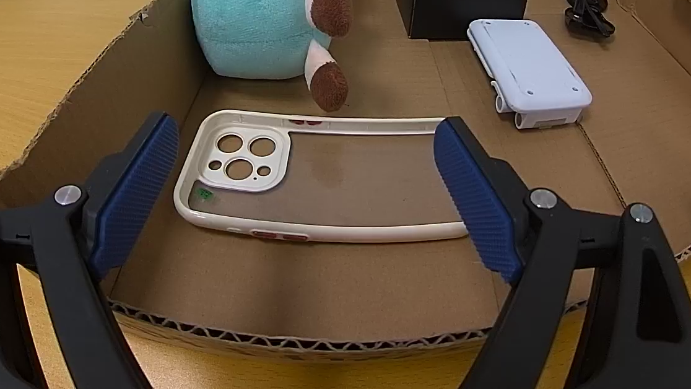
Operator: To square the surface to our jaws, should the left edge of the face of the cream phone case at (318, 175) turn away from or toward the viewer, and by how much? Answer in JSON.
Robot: {"turn": "toward", "degrees": 3}
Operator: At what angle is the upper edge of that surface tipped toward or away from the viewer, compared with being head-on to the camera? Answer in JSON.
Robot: {"direction": "away", "degrees": 36}
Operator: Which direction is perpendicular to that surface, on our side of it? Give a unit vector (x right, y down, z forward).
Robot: [0.03, -0.54, -0.84]
